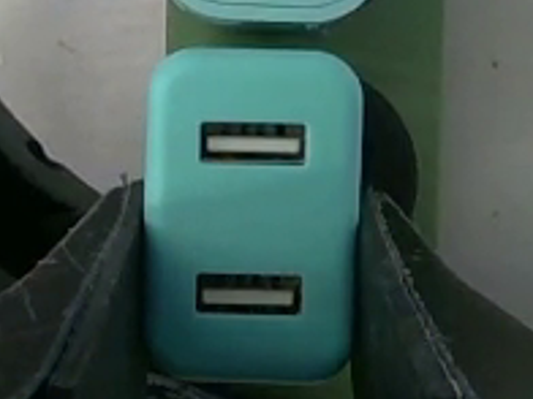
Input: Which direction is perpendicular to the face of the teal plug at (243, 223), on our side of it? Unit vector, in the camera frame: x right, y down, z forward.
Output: x=-0.03, y=0.24, z=-0.97
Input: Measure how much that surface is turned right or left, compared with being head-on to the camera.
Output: 3 deg left.
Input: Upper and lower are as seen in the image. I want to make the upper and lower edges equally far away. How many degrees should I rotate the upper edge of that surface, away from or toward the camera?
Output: Turn it 15 deg away from the camera.
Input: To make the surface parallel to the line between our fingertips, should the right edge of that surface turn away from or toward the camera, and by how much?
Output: Turn it 2 deg away from the camera.
